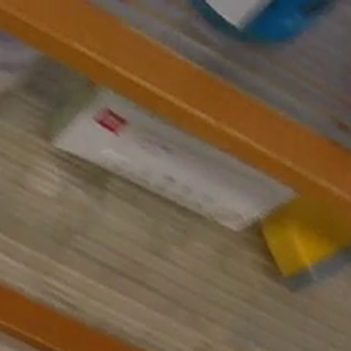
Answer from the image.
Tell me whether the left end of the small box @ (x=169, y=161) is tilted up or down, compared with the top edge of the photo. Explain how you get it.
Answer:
Ends: left (x=63, y=107); right (x=279, y=218)
Result: up
